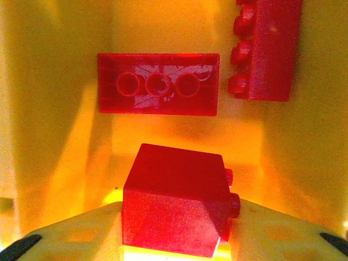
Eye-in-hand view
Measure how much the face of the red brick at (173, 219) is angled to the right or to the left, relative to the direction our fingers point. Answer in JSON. {"direction": "left", "degrees": 2}
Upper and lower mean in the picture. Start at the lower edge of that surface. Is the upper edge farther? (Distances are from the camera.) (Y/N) N
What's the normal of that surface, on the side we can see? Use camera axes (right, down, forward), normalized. (-0.05, 0.34, -0.94)
